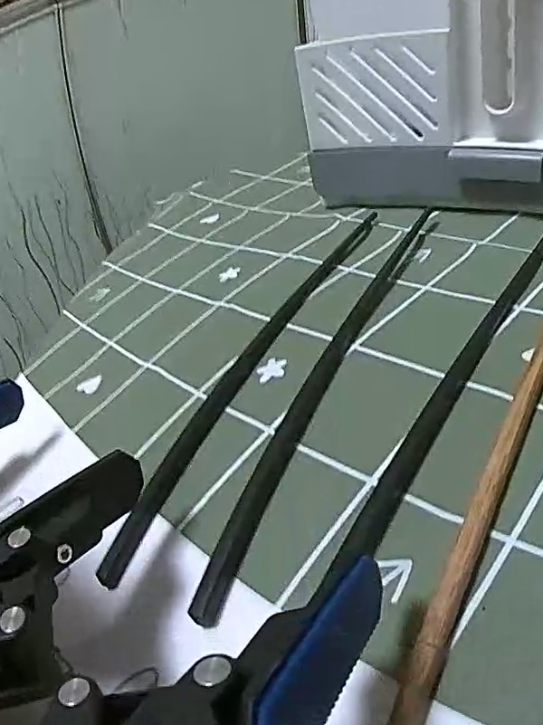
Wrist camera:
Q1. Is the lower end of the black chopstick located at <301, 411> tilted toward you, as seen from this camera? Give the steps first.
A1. Ends: lower <198, 623>; upper <432, 211>
Axis, upper to lower (right, down, forward): x=-0.47, y=0.64, z=-0.60
Result: yes

